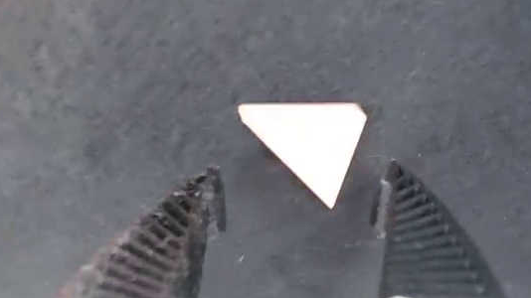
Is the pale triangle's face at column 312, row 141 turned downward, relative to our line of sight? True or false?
True.

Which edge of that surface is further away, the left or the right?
Right.

